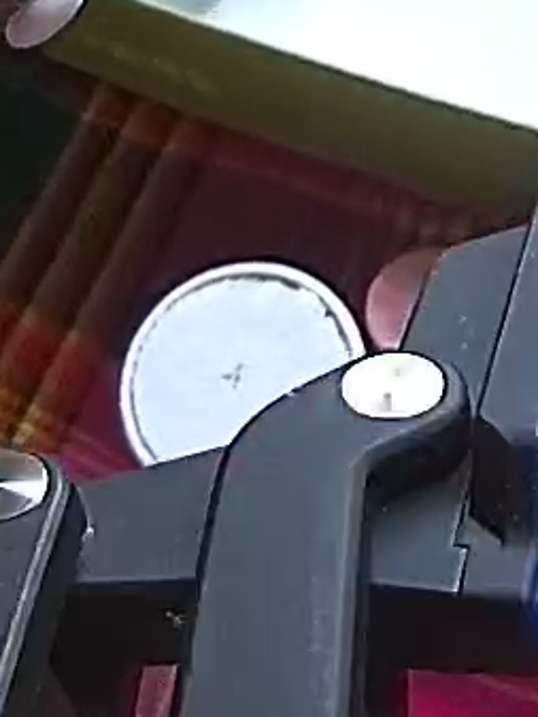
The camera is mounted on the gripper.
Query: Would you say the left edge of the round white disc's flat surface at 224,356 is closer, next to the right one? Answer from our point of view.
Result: nope
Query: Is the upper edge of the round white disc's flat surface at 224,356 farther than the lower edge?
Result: yep
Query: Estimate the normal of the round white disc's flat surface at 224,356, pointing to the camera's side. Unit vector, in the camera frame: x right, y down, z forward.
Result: x=-0.36, y=-0.41, z=-0.84
